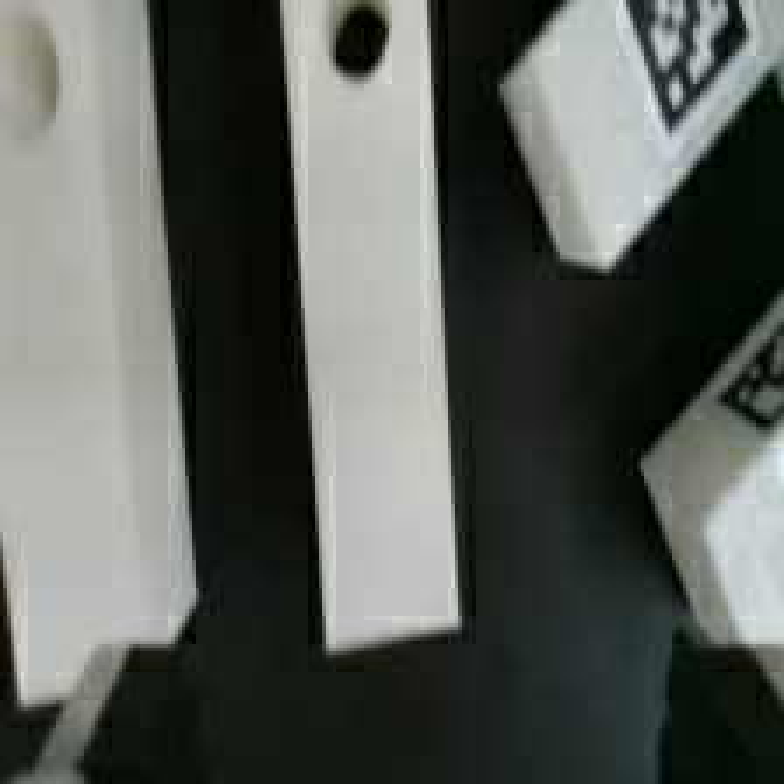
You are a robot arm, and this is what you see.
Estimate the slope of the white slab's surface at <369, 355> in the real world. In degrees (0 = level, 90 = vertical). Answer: 1 degree.
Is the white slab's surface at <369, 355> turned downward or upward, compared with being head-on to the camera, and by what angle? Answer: Downward by 3 degrees.
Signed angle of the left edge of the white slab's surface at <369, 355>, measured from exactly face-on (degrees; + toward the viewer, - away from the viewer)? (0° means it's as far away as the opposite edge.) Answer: -4
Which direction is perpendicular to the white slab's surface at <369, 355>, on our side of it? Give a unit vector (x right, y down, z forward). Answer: [-0.02, 0.09, -1.00]
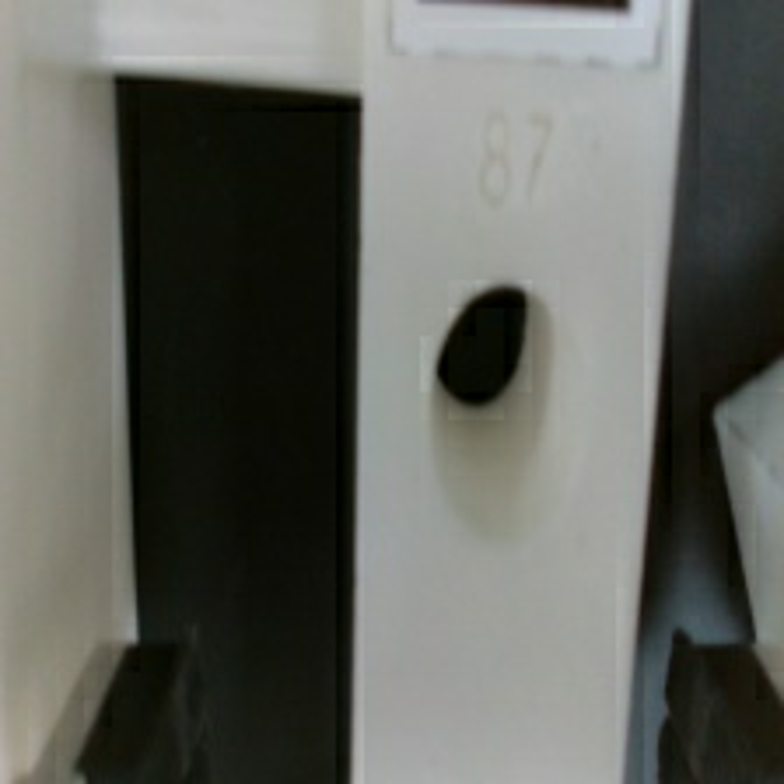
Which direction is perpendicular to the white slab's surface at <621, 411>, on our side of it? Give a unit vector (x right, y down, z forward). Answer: [-0.05, 0.22, -0.97]
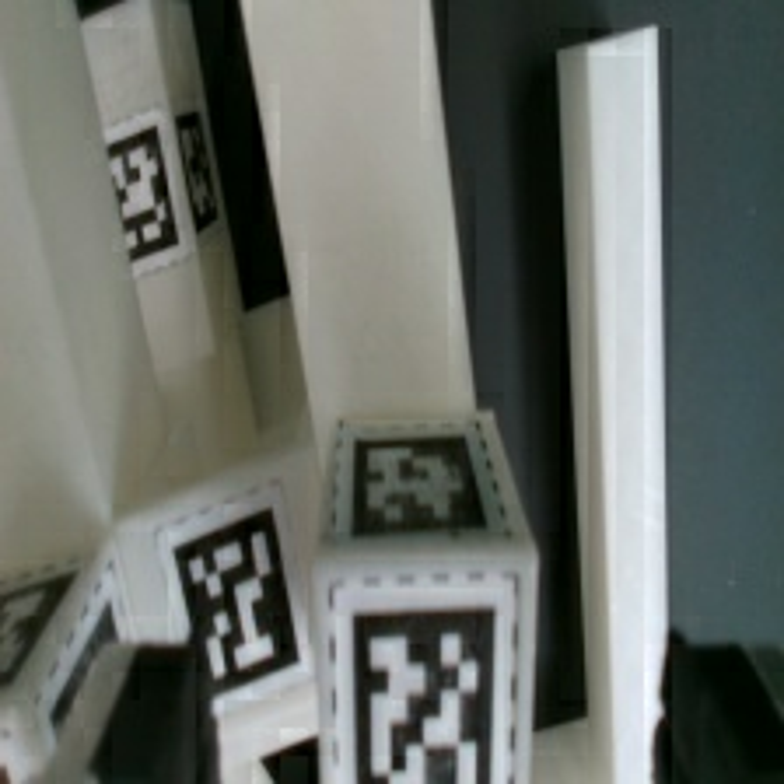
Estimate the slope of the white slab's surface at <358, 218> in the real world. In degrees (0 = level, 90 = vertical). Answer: 0 degrees.
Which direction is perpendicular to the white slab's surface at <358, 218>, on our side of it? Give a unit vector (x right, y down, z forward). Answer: [0.02, 0.30, -0.95]
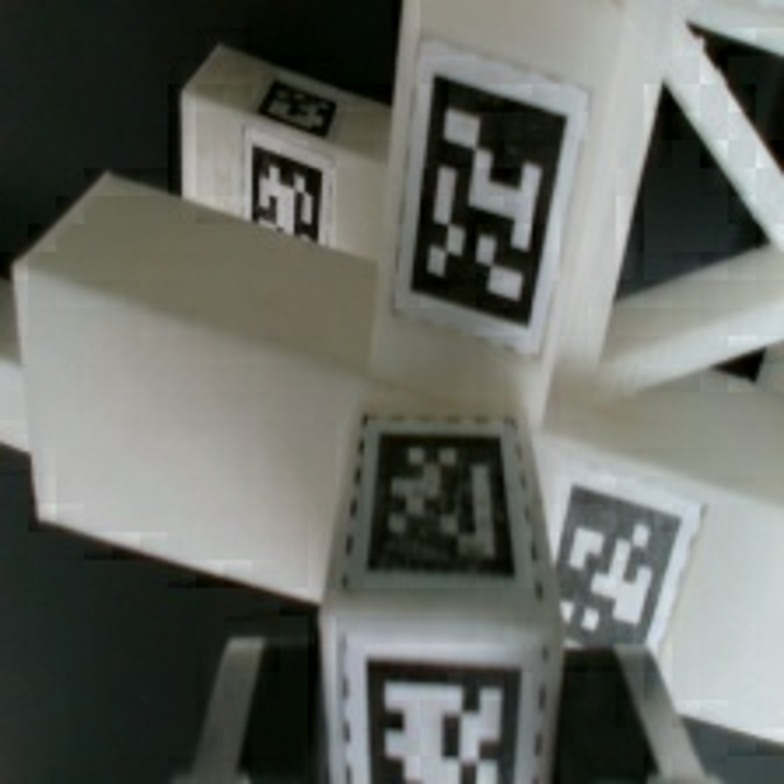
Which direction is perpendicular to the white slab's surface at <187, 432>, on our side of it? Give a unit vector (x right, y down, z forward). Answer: [-0.10, 0.45, -0.89]
